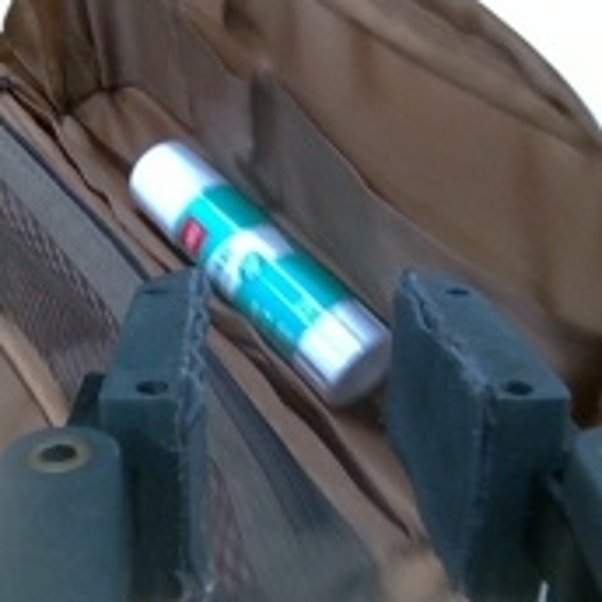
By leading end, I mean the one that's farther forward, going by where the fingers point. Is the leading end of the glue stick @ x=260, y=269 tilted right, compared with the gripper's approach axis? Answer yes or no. no
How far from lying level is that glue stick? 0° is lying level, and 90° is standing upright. 3 degrees
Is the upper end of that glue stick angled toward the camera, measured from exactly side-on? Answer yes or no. no
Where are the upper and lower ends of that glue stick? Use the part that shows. x=145, y=154 and x=375, y=384
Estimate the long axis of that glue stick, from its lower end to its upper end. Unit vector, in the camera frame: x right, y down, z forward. x=-0.60, y=-0.60, z=0.52
